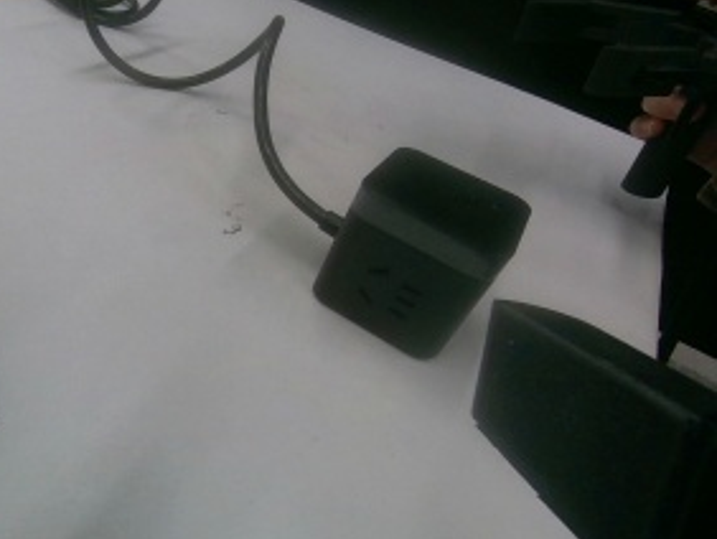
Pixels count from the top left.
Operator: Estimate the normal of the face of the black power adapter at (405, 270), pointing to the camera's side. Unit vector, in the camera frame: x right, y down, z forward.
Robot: x=-0.34, y=0.42, z=-0.84
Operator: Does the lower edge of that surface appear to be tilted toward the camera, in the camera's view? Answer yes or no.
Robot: No.
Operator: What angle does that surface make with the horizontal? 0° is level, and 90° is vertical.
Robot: 89°.
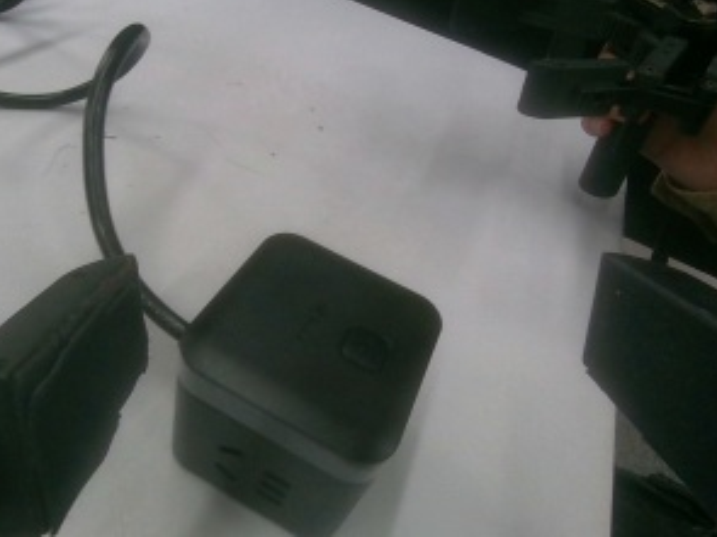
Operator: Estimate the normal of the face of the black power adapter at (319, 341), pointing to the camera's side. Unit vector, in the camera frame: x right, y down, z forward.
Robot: x=0.27, y=-0.67, z=-0.69
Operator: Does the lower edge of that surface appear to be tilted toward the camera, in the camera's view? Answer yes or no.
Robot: Yes.
